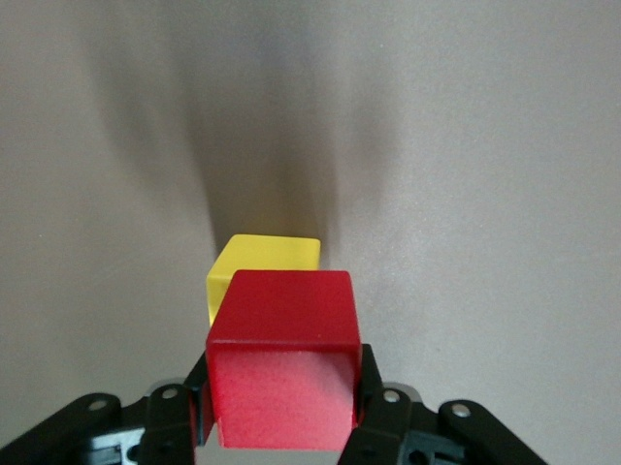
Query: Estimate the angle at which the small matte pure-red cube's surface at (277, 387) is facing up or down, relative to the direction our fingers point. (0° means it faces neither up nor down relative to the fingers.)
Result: 15 degrees down
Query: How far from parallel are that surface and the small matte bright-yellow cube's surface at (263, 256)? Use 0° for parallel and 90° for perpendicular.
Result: 87 degrees
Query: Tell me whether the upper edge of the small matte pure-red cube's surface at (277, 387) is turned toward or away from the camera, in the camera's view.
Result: toward the camera
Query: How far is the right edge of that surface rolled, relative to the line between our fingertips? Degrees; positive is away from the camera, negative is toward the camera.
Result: -1
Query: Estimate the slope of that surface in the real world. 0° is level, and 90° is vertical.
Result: 5 degrees
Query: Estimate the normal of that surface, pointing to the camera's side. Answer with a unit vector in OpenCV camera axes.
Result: [-0.01, 0.33, -0.94]
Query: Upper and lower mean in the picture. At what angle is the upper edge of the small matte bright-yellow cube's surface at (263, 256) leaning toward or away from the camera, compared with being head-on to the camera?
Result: 64 degrees away from the camera
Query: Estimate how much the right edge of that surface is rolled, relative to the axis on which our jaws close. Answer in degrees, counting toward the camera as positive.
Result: -6
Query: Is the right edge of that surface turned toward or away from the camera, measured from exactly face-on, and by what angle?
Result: 3 degrees away from the camera
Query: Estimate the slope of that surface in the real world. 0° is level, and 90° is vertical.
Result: 89 degrees
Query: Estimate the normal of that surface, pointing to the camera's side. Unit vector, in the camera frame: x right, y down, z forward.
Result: [0.08, -0.92, -0.38]
